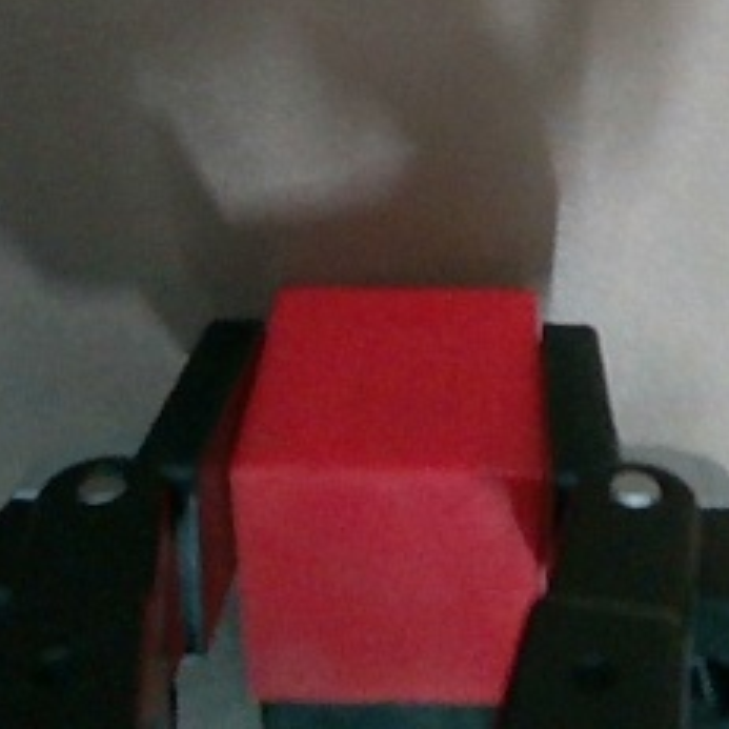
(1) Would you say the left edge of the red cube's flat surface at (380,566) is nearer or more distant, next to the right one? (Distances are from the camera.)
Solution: More distant.
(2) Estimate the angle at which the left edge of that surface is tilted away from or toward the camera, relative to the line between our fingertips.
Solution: Away by 3°.
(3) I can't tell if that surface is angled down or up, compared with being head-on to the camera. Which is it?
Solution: Down.
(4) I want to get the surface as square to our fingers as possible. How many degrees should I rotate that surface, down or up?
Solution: Turn it up by 14°.
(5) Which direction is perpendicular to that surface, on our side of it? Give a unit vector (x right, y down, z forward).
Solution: (-0.12, 0.59, -0.80)
